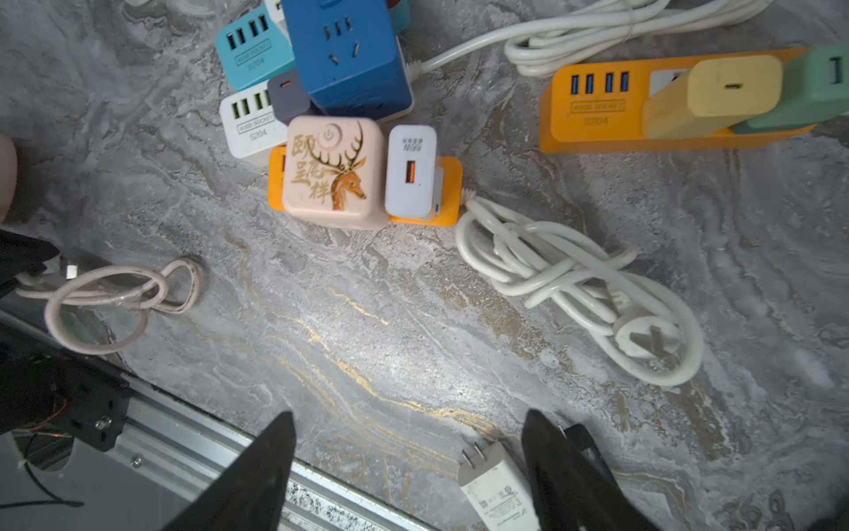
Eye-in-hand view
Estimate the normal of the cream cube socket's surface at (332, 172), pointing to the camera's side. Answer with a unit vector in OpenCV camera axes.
[-0.07, 0.04, -1.00]

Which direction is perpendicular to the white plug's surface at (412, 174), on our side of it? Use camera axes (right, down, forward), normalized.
[-0.08, 0.13, -0.99]

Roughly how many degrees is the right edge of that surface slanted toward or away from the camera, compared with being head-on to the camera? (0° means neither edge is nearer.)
toward by 7 degrees

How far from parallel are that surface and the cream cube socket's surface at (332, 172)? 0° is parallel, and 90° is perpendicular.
5 degrees

